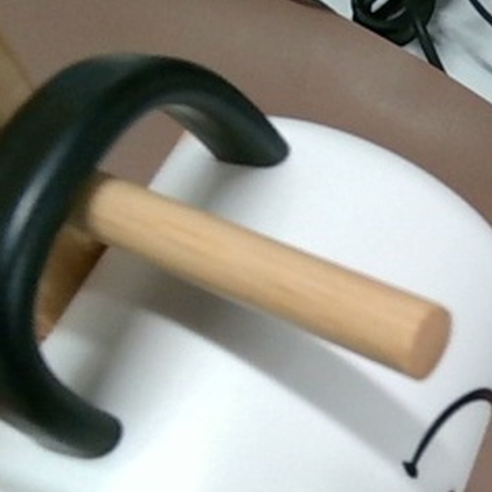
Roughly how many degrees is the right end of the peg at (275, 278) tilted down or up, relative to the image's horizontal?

Down by 22 degrees.

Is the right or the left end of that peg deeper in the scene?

Left.

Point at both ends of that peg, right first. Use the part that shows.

(447, 347) and (82, 199)

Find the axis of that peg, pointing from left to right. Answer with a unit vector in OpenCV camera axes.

x=0.72, y=0.29, z=-0.63

